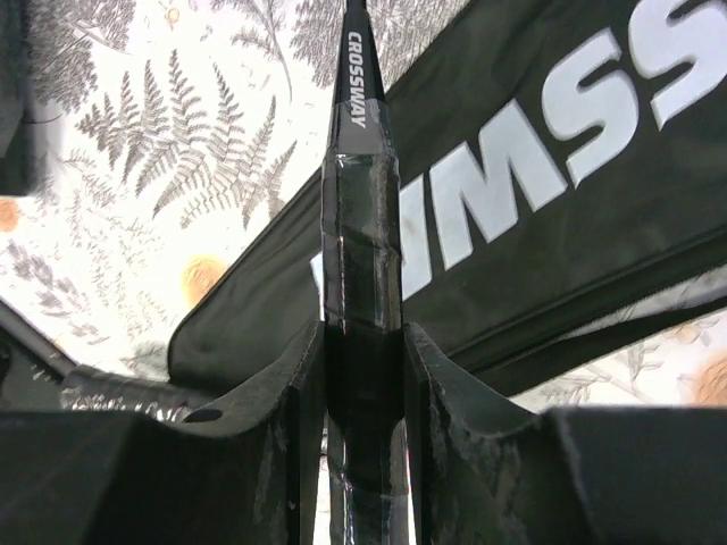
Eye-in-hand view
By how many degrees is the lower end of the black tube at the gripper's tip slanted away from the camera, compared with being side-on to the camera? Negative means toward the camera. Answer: -4
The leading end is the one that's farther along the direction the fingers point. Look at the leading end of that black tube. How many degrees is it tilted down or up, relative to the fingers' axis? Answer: Up by 38 degrees.
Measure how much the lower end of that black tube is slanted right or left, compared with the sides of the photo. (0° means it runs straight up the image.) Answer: Right by 2 degrees.
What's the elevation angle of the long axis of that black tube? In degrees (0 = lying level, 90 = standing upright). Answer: 10 degrees.
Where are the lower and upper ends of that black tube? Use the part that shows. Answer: (370, 544) and (354, 0)
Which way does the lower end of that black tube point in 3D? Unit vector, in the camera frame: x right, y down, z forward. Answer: (0.03, 1.00, -0.05)
